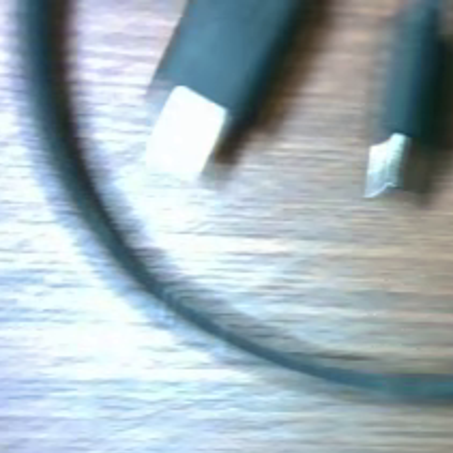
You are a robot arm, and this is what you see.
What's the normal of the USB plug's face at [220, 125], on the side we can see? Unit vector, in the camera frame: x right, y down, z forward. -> x=-0.41, y=-0.12, z=-0.91
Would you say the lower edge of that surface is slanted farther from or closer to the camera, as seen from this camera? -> Closer to the camera.
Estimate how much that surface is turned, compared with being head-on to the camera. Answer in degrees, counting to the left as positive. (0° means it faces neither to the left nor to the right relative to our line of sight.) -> 24
